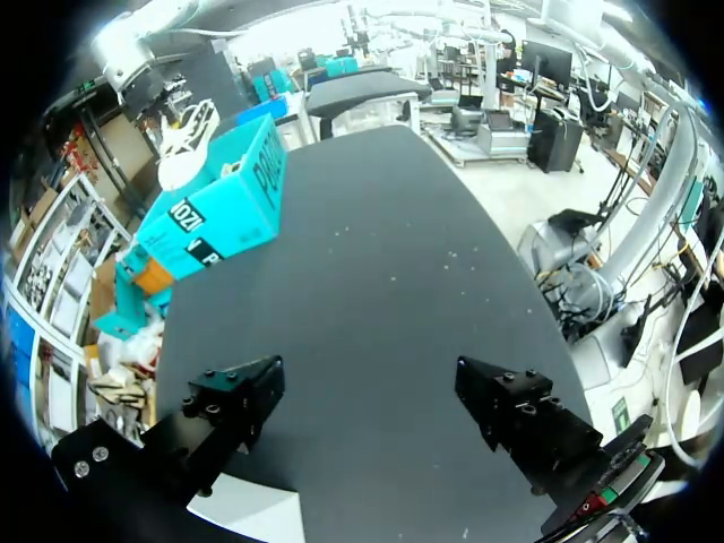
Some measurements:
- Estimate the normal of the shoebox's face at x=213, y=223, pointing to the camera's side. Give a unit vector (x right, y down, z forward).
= x=0.23, y=0.76, z=-0.60
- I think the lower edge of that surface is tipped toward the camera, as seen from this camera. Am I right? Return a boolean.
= False
